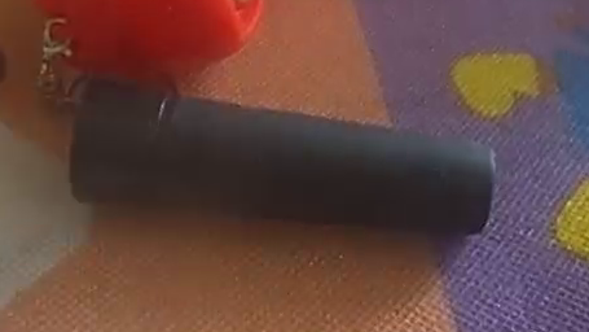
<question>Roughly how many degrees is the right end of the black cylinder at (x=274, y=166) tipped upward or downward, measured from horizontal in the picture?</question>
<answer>8 deg downward</answer>
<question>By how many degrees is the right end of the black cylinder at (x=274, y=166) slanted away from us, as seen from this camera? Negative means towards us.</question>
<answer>1</answer>
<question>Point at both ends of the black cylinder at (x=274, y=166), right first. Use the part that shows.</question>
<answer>(x=494, y=196) and (x=55, y=132)</answer>
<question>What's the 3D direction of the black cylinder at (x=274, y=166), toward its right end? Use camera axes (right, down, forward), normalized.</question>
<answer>[0.99, 0.14, 0.04]</answer>
